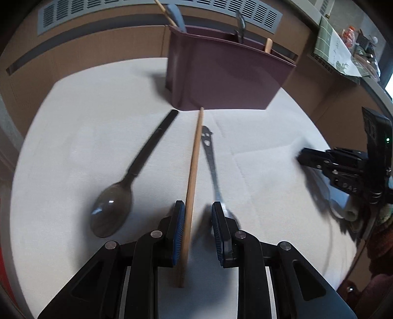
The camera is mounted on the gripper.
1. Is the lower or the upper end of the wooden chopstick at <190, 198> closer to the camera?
lower
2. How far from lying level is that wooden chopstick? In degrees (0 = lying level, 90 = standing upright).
0°
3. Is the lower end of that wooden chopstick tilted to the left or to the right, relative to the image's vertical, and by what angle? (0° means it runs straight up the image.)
left by 6°
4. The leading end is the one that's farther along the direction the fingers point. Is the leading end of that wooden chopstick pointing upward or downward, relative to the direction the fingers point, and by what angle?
up by 43°
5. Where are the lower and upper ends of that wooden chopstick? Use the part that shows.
<181, 287> and <200, 107>
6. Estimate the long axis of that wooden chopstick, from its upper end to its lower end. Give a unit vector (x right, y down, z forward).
(-0.09, 0.82, -0.56)
